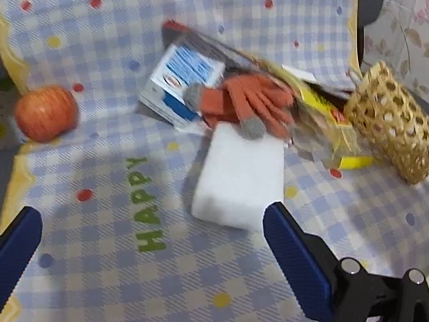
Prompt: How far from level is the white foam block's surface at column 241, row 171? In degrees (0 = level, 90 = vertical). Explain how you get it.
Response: Normal (right, down, forward): (0.13, -0.73, -0.68)
Up: (0.04, -0.74, -0.67)
Result: 5 degrees.

